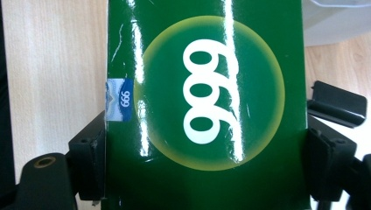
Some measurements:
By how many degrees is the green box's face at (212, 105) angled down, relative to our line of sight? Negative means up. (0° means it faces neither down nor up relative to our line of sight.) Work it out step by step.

Normal (right, down, forward): x=0.03, y=-0.03, z=-1.00
Result: -1

